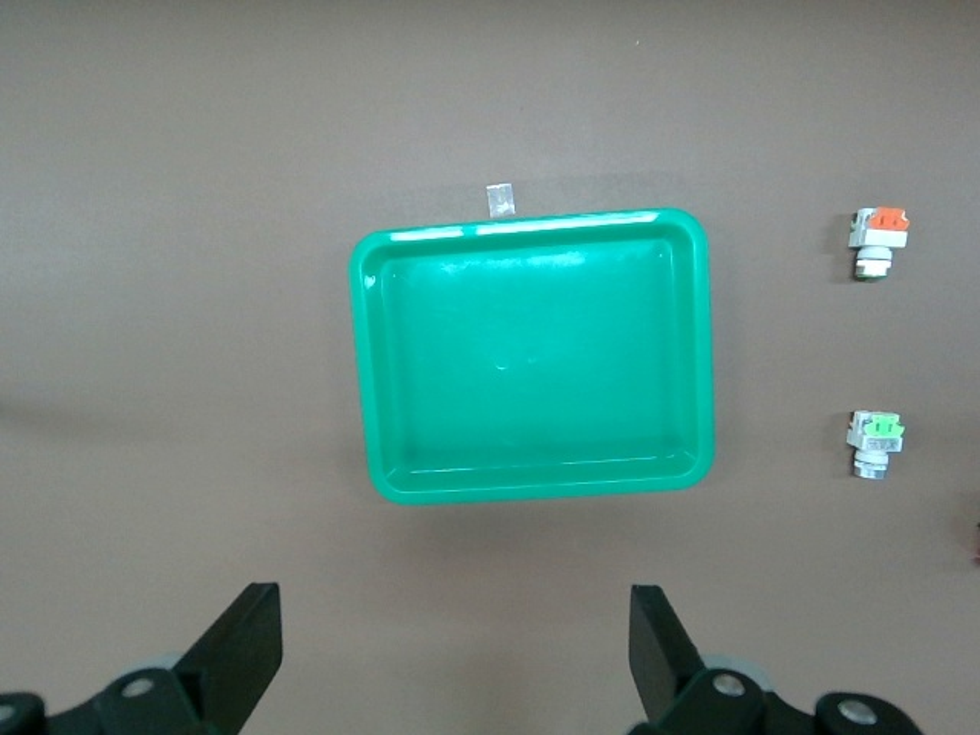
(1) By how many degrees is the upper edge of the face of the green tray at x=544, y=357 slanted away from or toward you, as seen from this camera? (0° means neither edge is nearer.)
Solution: 7° toward
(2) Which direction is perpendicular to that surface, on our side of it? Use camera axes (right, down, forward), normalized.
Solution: [-0.05, 0.14, -0.99]
